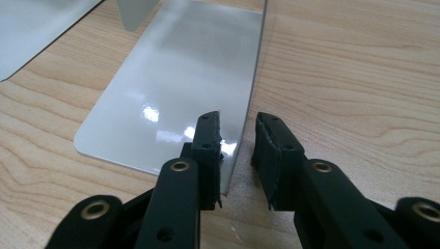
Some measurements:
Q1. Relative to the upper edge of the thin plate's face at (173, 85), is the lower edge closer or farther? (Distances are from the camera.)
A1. Closer

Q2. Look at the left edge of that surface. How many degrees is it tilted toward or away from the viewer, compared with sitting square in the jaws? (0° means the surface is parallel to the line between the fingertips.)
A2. Away by 3°

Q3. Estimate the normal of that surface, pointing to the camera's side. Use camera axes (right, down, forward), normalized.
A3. (-0.04, -0.49, -0.87)

